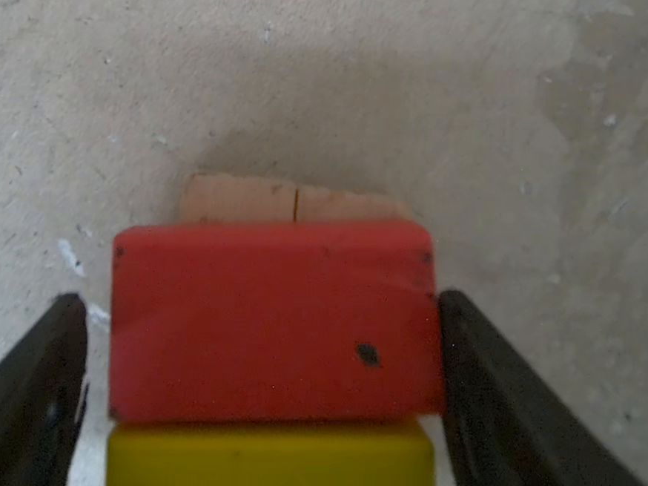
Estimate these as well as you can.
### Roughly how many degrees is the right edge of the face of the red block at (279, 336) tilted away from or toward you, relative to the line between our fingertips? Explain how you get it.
Normal (right, down, forward): x=0.10, y=0.14, z=-0.99
Line between the fingertips: x=0.99, y=-0.03, z=0.13
Result: 2° toward

